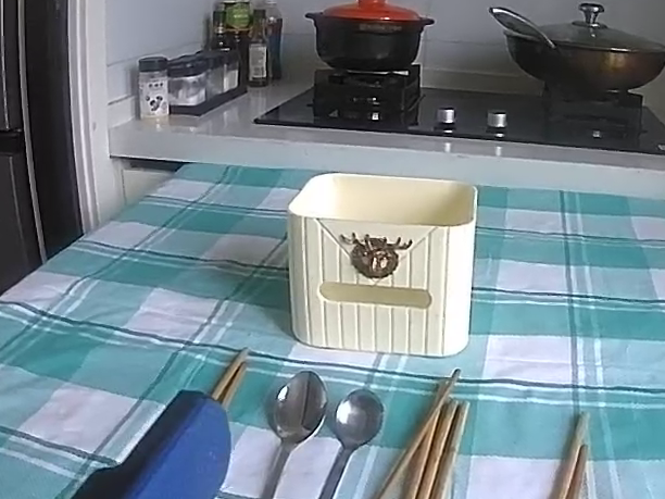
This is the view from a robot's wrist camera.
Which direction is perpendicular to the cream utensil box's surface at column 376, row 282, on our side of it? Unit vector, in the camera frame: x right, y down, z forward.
[-0.22, 0.40, -0.89]
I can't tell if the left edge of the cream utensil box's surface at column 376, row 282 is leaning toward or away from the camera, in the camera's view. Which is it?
Away.
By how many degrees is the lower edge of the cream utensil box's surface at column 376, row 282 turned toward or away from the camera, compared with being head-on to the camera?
Away by 27°.
